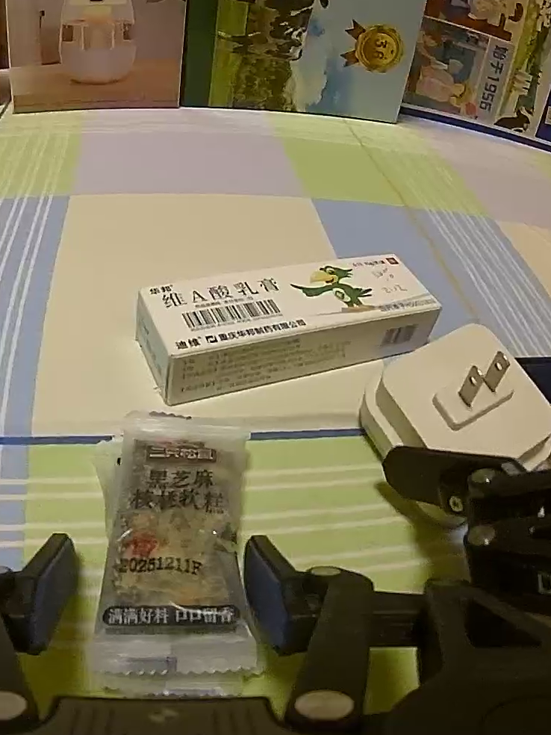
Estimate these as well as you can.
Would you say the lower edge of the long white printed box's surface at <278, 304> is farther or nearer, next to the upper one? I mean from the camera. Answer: nearer
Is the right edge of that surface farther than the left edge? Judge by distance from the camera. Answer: yes
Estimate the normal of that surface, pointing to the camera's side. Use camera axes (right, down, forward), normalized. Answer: (0.21, -0.67, -0.71)
